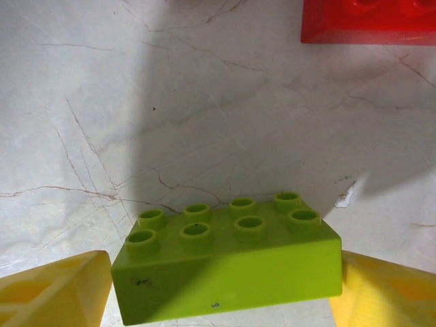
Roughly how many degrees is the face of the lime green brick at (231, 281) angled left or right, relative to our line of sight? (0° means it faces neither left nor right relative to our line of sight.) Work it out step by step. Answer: Normal (right, down, forward): x=0.06, y=0.17, z=-0.98
Result: right by 7 degrees
